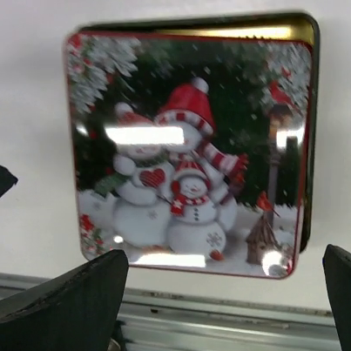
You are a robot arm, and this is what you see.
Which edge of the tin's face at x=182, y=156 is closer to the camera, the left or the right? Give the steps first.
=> Normal (right, down, forward): x=-0.27, y=0.20, z=-0.94
Result: right
